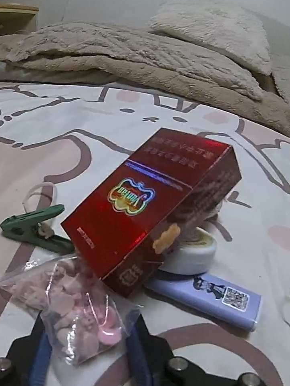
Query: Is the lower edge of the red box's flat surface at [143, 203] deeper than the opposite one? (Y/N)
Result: N
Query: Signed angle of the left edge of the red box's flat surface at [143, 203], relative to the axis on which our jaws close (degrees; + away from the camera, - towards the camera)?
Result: 35
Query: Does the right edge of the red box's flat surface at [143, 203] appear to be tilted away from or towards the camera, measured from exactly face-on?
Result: towards
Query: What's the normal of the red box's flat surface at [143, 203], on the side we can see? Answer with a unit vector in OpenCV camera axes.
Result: (-0.41, -0.64, -0.65)
